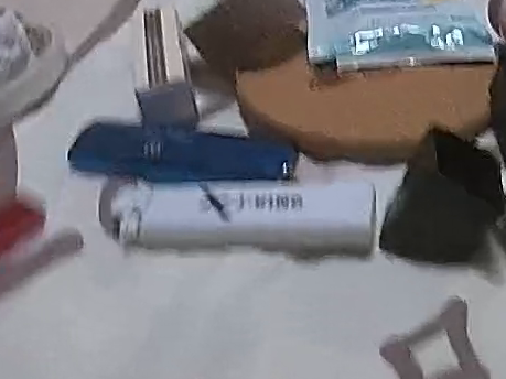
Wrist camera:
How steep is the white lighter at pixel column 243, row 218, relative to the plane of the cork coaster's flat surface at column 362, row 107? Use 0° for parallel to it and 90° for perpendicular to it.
2 degrees.
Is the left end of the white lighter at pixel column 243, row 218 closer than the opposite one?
No.
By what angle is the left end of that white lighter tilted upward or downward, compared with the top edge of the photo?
1 degree down.
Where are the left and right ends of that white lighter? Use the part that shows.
column 111, row 221 and column 375, row 217
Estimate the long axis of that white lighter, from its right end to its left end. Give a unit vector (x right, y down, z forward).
(-0.97, 0.02, 0.23)
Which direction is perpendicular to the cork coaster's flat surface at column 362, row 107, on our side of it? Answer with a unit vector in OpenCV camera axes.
(-0.14, -0.74, -0.66)
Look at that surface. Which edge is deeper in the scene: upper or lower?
Upper.
